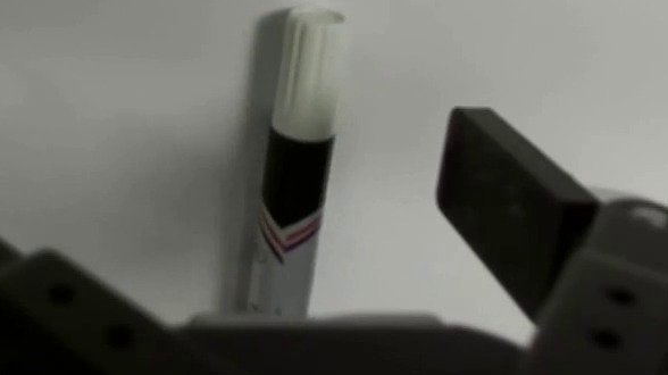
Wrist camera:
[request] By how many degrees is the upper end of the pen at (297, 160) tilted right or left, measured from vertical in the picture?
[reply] 9° right
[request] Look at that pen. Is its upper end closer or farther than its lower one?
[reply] closer
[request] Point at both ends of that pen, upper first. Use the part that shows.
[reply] (320, 8) and (273, 317)
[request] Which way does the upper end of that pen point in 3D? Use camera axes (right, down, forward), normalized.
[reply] (0.17, -0.88, -0.44)
